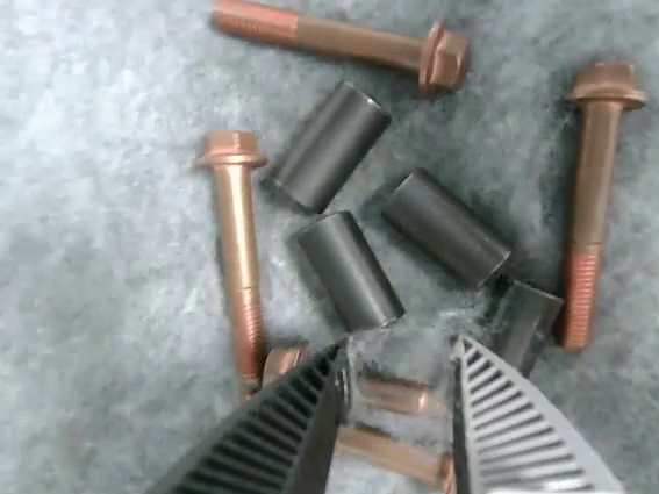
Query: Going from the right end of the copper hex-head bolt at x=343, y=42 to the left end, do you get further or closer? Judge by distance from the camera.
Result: further
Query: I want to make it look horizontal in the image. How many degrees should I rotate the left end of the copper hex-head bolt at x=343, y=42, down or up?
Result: turn it down by 11 degrees
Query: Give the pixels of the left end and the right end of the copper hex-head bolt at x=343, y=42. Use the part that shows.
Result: x=212, y=16 and x=467, y=66
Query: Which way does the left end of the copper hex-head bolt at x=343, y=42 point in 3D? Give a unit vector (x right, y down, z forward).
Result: x=-0.90, y=-0.27, z=0.34
